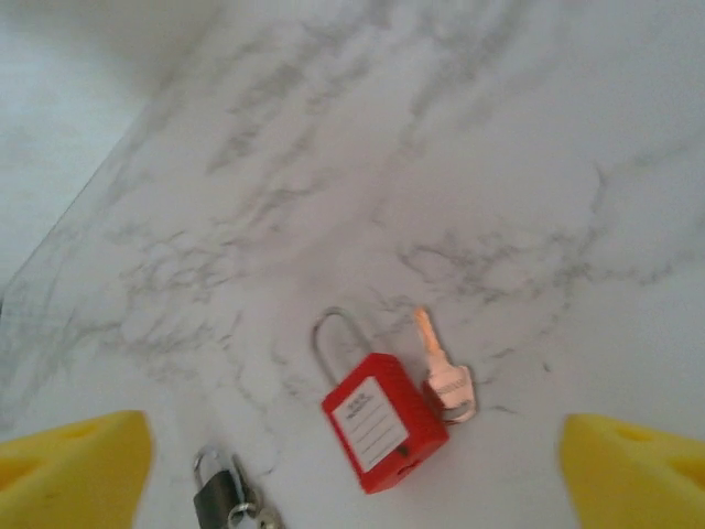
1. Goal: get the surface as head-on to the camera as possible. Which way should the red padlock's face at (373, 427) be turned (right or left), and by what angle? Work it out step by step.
Normal (right, down, forward): x=-0.61, y=-0.22, z=-0.76
Result: turn it right by 35 degrees
